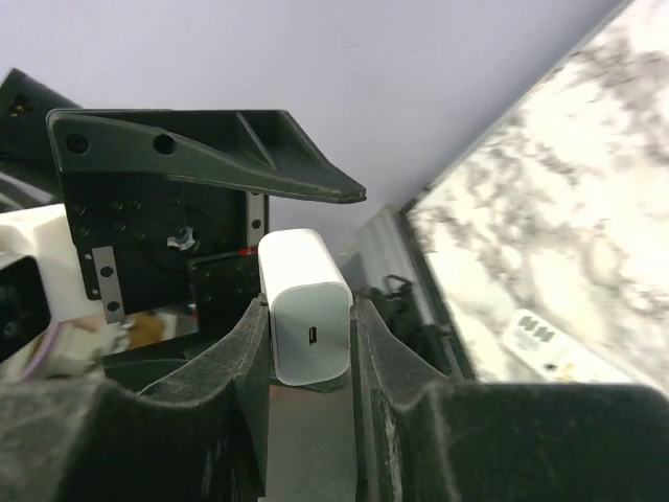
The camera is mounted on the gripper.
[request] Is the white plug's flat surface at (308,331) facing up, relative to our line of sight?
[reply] no
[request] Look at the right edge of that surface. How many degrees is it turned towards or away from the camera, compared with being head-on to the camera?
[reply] away from the camera by 7 deg
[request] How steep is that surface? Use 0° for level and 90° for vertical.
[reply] 78 deg
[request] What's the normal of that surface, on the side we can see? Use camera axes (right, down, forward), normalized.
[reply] [0.15, 0.37, -0.92]
